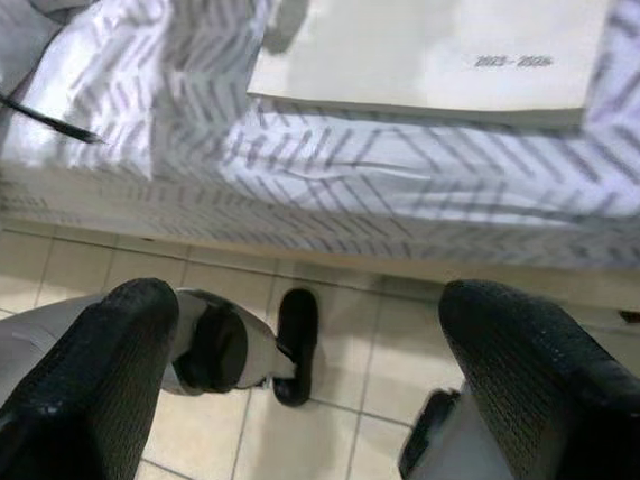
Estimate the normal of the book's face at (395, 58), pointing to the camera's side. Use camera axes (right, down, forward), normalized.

(-0.32, -0.15, -0.93)

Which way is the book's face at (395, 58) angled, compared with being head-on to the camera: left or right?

Left.

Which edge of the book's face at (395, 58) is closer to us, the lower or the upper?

Lower.

